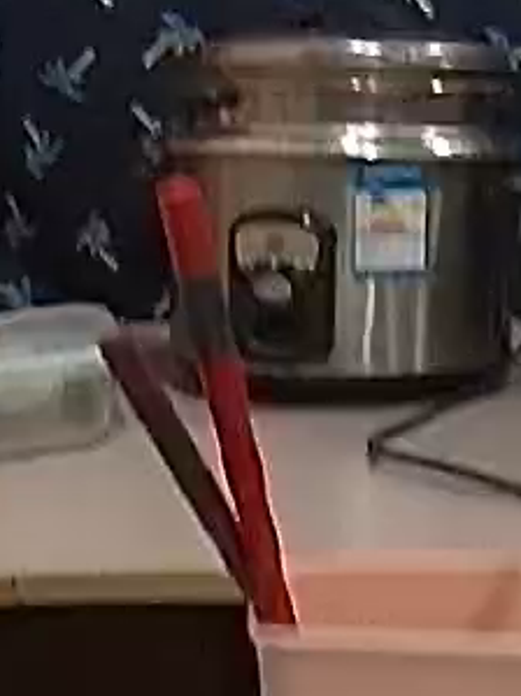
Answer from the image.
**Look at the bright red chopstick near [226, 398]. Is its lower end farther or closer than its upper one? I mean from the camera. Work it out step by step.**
Ends: lower [280, 627]; upper [174, 172]
Axis, upper to lower (right, down, forward): (0.21, 0.96, 0.21)
Result: farther

